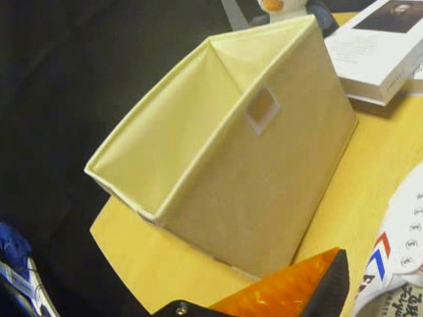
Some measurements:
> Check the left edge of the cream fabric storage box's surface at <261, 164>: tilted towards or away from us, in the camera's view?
Towards.
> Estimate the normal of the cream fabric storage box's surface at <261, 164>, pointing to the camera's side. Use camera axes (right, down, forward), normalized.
(0.63, 0.14, -0.76)
